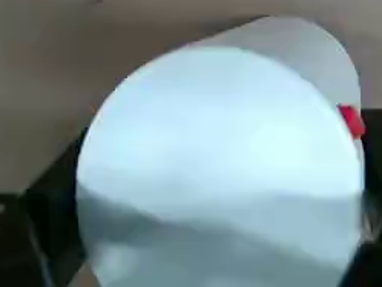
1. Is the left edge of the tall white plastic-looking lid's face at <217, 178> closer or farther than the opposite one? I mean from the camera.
Farther
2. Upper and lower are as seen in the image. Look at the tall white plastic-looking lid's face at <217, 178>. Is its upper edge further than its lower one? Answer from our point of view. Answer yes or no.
No
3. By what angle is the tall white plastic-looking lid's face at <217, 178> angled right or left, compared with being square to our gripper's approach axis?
Left by 6°
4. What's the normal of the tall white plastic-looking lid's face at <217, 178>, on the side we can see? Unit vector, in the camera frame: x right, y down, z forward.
[-0.24, 0.27, -0.93]
